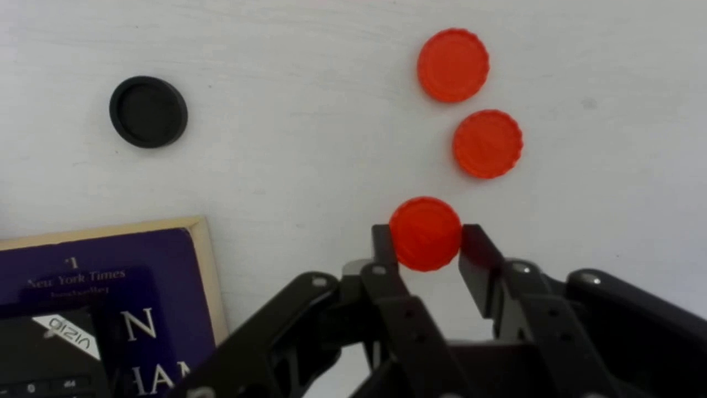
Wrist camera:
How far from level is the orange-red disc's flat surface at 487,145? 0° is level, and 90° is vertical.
1 degree
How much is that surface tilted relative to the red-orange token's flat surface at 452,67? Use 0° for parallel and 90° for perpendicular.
0 degrees
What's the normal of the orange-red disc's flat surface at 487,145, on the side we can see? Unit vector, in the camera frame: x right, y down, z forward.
x=0.01, y=0.16, z=-0.99
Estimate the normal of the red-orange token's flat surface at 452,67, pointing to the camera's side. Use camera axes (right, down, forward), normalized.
x=0.00, y=0.16, z=-0.99
